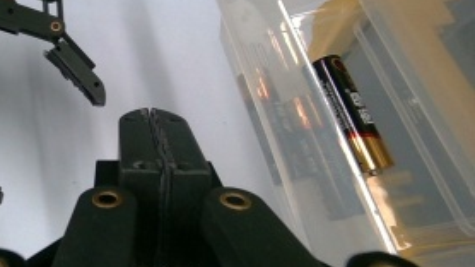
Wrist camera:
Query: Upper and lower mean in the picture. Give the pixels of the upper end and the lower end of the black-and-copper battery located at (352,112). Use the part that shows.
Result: (324,57) and (382,172)
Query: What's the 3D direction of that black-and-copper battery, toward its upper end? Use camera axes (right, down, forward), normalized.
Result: (-0.32, -0.92, 0.23)
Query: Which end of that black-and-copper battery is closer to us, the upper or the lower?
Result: The lower end.
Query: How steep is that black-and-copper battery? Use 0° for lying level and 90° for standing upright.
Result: 2 degrees.
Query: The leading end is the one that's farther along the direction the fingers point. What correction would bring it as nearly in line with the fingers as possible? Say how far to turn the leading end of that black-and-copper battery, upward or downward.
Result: Turn it downward by 51 degrees.
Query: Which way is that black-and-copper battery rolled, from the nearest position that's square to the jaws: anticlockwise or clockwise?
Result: Anticlockwise.
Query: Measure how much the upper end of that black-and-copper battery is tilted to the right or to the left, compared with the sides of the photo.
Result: To the left by 27 degrees.
